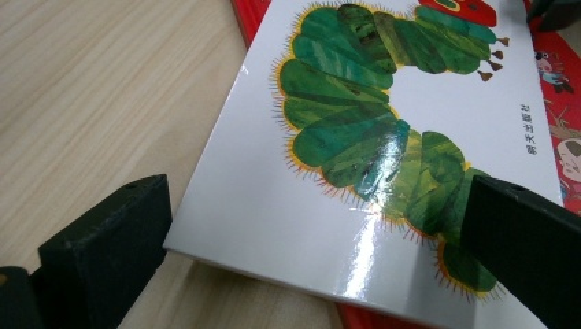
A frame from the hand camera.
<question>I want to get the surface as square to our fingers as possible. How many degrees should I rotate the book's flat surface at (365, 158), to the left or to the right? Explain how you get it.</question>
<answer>Normal (right, down, forward): [0.14, -0.43, -0.89]
Fingers: [0.00, -0.30, 0.95]
Result: Turn it 11 degrees to the left</answer>
